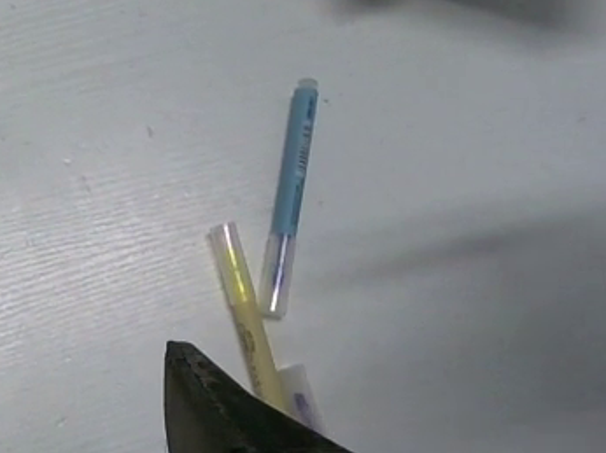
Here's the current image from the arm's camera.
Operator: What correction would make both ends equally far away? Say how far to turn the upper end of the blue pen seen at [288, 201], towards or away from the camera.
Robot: turn it 18 degrees towards the camera
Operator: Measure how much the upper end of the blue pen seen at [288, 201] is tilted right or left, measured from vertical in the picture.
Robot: 9 degrees right
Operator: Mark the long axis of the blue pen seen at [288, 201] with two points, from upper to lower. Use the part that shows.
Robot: [307, 79] and [269, 317]
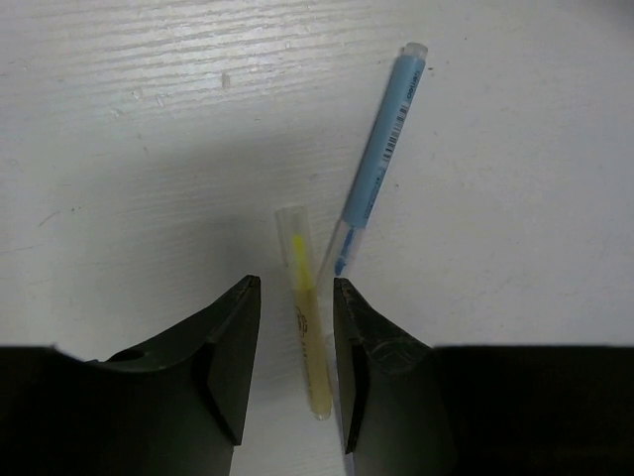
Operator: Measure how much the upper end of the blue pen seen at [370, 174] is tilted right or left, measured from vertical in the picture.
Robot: 20 degrees right
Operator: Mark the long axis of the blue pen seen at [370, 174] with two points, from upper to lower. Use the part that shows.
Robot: [417, 43] and [329, 289]
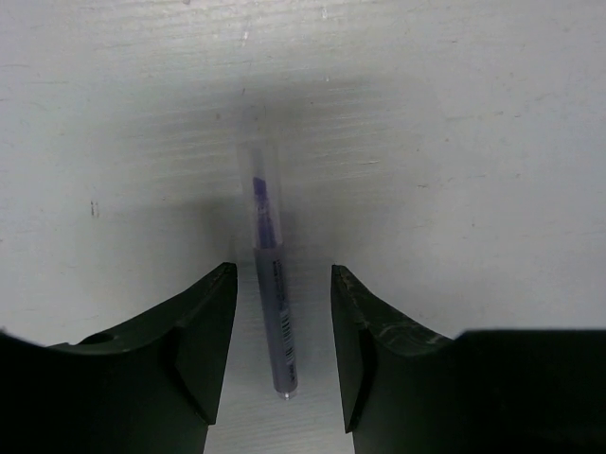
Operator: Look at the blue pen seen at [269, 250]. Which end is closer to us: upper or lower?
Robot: the upper end
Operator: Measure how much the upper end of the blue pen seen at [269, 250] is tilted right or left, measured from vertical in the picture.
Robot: 6 degrees left
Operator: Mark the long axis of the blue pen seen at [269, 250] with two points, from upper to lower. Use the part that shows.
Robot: [253, 106] and [286, 399]
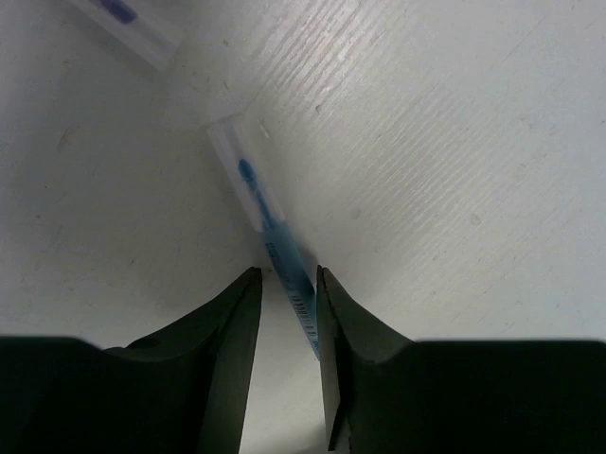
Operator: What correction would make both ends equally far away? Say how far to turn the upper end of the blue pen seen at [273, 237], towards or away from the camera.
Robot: turn it 25 degrees away from the camera
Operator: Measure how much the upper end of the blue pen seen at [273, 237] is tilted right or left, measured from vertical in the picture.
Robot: 25 degrees left
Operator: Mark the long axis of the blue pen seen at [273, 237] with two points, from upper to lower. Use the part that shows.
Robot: [219, 121] and [327, 352]
